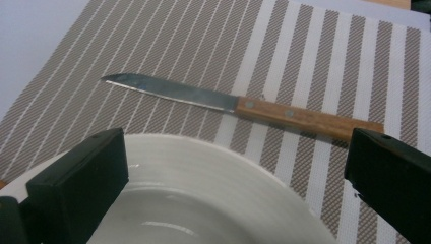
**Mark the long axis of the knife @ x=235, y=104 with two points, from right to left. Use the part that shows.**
x=381, y=137 and x=101, y=75

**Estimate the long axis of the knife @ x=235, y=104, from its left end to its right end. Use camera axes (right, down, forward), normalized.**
(0.95, 0.23, -0.22)

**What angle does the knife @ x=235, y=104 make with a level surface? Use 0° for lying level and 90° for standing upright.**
7 degrees

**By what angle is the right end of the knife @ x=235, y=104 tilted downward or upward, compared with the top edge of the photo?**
downward by 13 degrees

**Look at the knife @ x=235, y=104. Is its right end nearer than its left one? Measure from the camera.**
yes

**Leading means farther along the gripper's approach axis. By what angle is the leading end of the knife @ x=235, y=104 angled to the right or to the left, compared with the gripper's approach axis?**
to the left by 73 degrees

